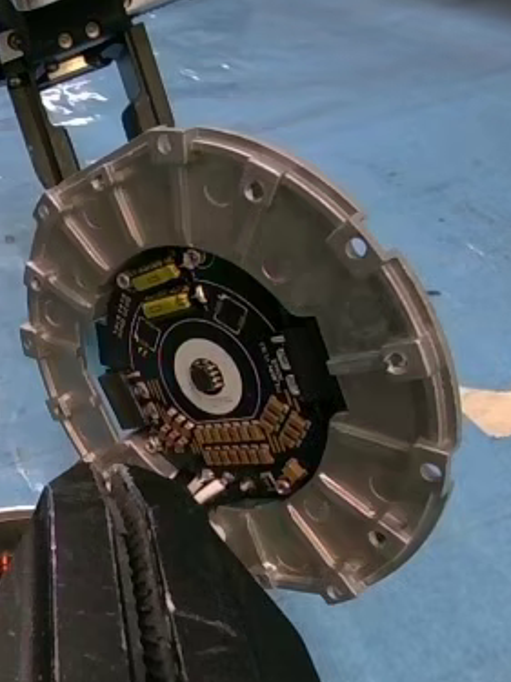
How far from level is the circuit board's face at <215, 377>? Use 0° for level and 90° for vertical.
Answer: 83°
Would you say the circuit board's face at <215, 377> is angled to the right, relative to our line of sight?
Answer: nope
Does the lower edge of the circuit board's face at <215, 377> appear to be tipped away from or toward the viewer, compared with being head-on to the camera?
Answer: away
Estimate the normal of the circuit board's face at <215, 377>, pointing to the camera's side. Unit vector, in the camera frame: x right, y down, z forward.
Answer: x=-0.55, y=0.37, z=-0.75
